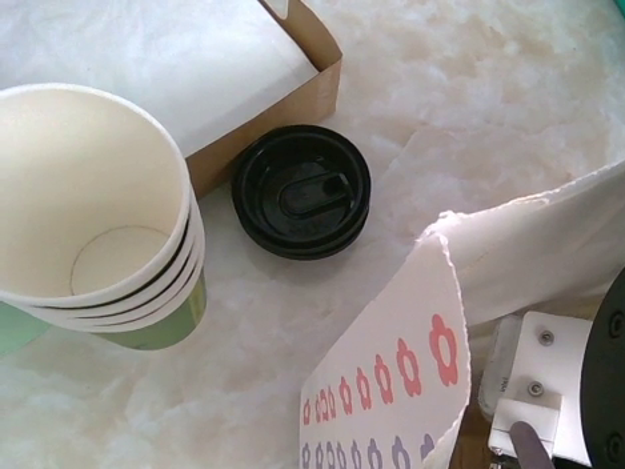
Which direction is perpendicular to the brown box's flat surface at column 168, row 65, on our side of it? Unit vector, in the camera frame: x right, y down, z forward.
[0.06, -0.38, -0.92]
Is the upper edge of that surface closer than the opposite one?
Nope.
